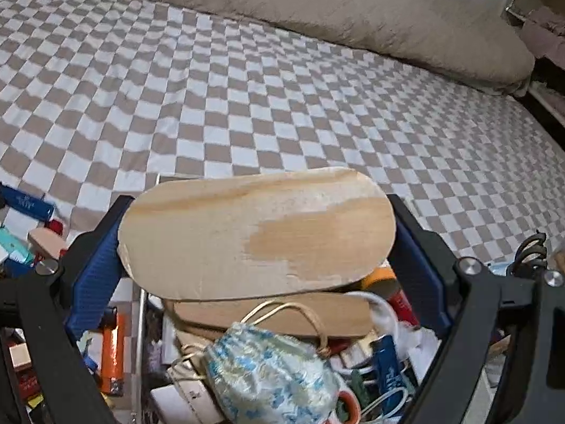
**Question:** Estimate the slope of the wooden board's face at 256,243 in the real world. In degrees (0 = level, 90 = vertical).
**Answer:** 33 degrees

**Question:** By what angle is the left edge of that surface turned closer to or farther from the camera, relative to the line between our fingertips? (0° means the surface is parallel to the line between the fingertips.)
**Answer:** 2 degrees farther

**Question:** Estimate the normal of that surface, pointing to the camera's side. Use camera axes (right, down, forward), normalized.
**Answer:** x=0.06, y=-0.15, z=-0.99

